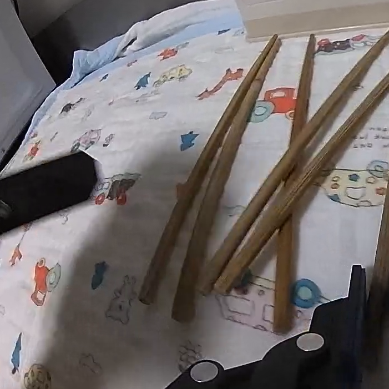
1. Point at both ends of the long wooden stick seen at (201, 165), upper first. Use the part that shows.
(276, 36) and (145, 303)
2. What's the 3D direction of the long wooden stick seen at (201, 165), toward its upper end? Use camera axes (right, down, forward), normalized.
(0.39, -0.81, 0.44)
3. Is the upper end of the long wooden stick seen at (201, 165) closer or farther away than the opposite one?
farther away
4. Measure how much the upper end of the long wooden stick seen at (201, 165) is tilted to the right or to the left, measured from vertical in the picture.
to the right by 26 degrees
